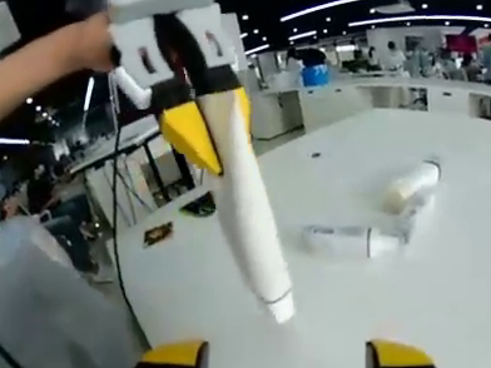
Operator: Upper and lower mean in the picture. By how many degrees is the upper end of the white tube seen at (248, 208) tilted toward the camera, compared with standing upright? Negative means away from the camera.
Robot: 0
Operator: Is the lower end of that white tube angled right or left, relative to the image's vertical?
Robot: Right.
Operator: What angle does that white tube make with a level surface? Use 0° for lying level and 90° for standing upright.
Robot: 88 deg.
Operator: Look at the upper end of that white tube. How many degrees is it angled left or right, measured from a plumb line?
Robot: 2 deg right.
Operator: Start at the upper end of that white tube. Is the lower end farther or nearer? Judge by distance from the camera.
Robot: Farther.
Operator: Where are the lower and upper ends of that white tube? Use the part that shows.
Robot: (281, 323) and (219, 93)
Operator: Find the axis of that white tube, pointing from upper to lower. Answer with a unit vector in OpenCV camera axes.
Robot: x=0.23, y=0.90, z=0.37
